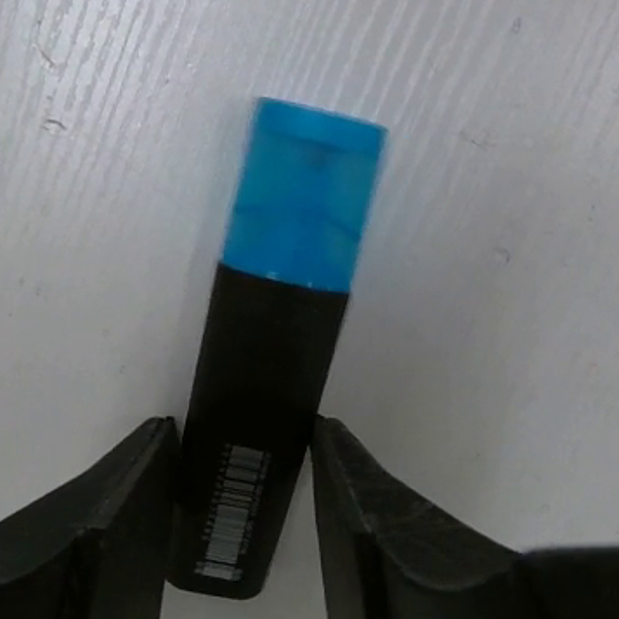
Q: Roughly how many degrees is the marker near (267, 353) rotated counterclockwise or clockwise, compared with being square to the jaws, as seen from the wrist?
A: clockwise by 16°
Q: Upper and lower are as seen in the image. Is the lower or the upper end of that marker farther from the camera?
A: lower
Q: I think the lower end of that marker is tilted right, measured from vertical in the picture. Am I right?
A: no
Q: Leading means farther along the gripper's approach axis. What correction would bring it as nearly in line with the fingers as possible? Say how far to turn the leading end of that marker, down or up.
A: turn it down by 55°
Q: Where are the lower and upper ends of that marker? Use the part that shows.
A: (210, 595) and (324, 111)
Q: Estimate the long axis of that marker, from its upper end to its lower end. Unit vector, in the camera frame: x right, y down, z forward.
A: x=-0.24, y=0.95, z=0.18
